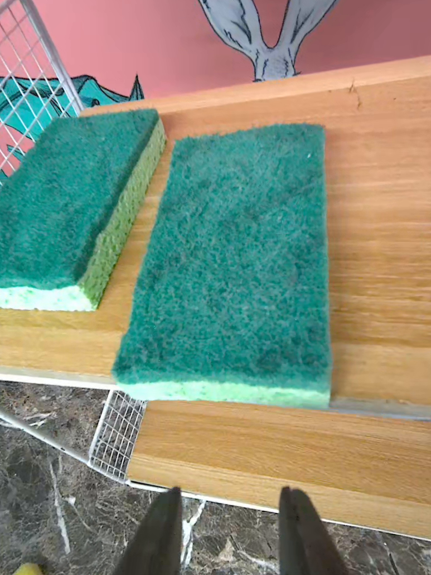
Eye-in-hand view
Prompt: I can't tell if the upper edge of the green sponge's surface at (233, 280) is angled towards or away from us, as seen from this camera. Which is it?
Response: away from us

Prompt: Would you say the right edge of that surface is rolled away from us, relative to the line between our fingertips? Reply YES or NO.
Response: NO

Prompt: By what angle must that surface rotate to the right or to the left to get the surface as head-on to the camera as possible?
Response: turn it 14 degrees to the right

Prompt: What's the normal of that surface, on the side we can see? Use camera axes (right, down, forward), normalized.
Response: (-0.24, -0.59, -0.78)

